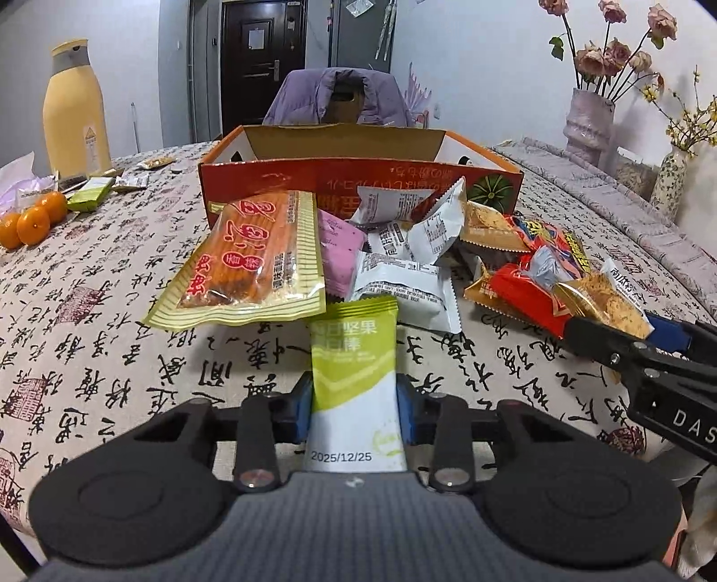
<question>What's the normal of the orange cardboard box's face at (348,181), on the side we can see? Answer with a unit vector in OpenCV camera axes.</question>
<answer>[0.15, 0.65, -0.74]</answer>
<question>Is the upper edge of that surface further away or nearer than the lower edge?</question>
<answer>Nearer</answer>
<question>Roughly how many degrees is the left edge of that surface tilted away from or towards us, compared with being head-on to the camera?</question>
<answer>Towards by 8°</answer>
